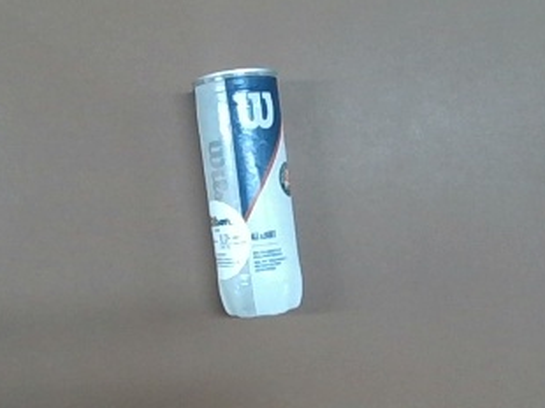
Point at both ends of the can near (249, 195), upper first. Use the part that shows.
(235, 69) and (262, 315)
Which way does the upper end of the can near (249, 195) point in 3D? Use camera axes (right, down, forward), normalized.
(-0.11, -0.99, -0.04)
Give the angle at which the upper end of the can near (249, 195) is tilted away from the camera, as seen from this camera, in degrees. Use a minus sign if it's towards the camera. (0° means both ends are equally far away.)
-1
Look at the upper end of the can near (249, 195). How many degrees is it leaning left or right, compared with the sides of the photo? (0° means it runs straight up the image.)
Left by 6°.
